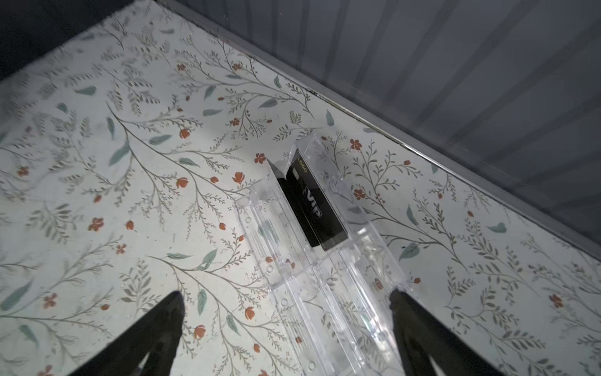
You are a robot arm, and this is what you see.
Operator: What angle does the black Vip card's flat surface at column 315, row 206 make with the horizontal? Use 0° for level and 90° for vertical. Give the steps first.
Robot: Normal (right, down, forward): [-0.77, 0.19, -0.61]
Up: [0.10, -0.38, -0.92]
Result: 66°
